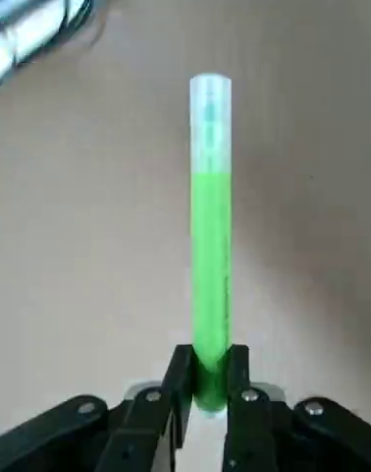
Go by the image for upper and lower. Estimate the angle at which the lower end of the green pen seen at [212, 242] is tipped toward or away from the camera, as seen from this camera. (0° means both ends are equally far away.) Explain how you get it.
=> Ends: lower [212, 410]; upper [211, 74]
Axis, upper to lower (right, down, forward): [0.01, 1.00, 0.03]
Result: 3° away from the camera
